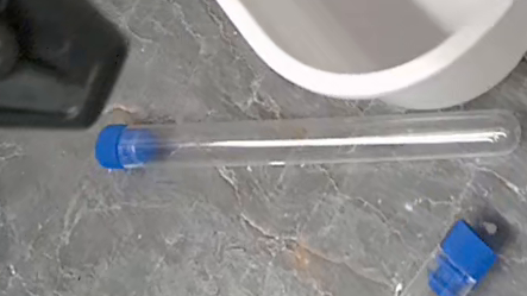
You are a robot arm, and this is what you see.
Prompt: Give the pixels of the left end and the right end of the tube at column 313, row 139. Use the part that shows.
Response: column 95, row 149 and column 518, row 130

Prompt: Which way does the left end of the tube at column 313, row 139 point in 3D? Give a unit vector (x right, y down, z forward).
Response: x=-0.88, y=0.02, z=0.48

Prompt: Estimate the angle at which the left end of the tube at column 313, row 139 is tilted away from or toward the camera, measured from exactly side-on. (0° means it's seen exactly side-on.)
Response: Away by 27°.

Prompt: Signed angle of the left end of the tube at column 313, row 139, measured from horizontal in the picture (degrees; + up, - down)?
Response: -3

